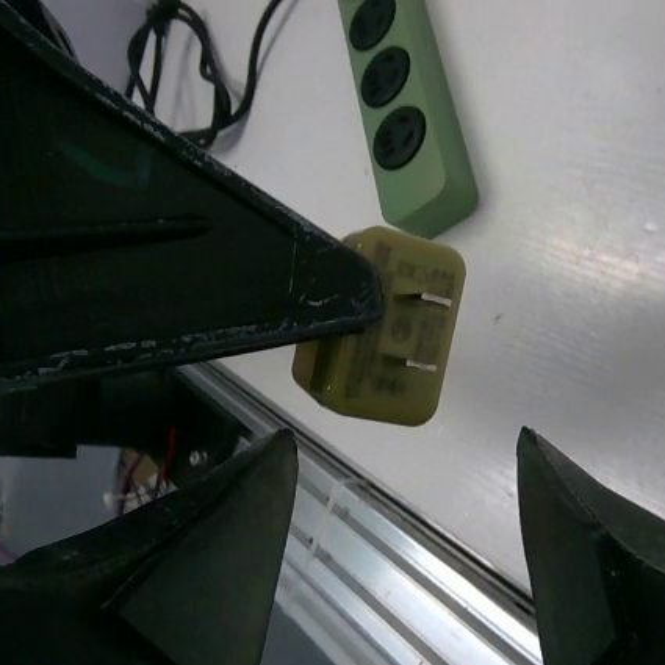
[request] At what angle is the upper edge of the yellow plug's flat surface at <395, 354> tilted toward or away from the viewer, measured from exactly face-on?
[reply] 4° toward.
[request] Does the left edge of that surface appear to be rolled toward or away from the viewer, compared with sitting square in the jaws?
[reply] Toward.
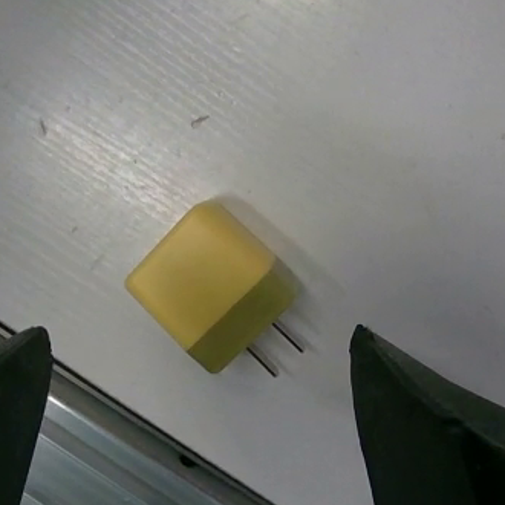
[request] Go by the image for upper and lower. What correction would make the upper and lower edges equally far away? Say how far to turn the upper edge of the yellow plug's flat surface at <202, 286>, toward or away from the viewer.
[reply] Turn it 12° away from the viewer.
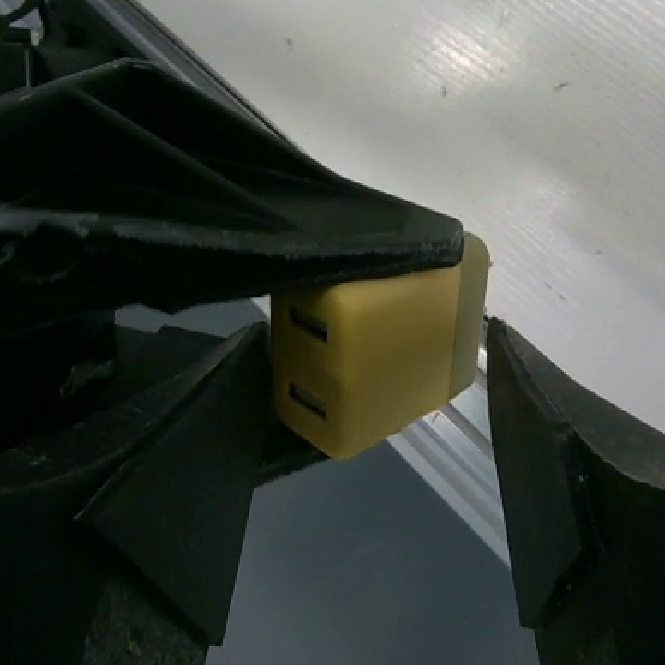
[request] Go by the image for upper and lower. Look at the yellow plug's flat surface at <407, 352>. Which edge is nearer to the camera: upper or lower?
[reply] Upper.
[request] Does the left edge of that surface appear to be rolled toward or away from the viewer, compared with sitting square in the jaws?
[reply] Toward.
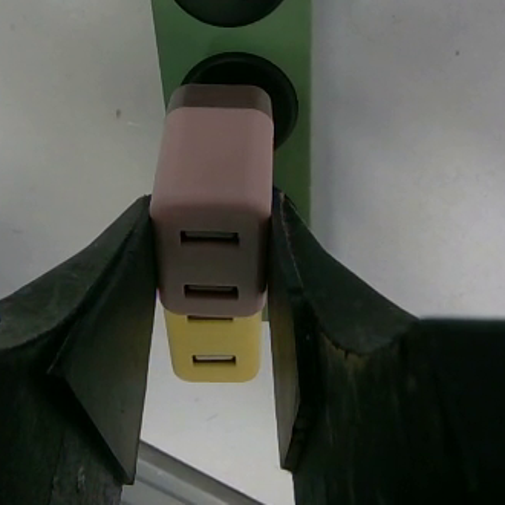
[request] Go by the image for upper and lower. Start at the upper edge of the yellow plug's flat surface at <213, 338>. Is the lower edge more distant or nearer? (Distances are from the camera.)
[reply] More distant.
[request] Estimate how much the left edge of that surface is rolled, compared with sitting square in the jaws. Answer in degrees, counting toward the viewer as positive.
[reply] 1
